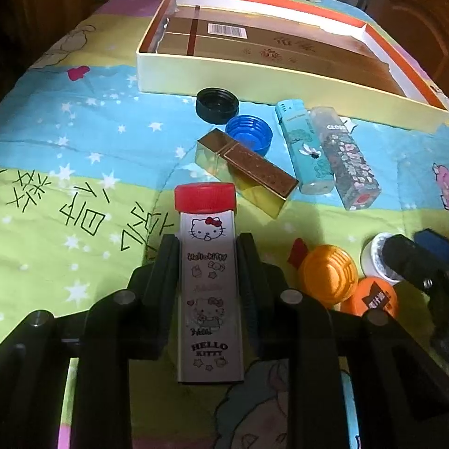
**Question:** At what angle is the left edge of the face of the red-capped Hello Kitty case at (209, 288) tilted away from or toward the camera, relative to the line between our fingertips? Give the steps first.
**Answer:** Normal (right, down, forward): x=0.09, y=-0.38, z=-0.92
Line between the fingertips: x=1.00, y=0.00, z=0.07
Result: 2° toward

